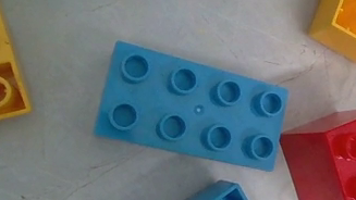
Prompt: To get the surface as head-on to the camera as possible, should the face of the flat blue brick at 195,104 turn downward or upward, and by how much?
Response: turn it 6 degrees down

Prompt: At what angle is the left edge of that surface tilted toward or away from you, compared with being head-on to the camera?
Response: 14 degrees toward

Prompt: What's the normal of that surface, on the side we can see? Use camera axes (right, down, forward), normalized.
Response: [0.20, -0.11, -0.97]

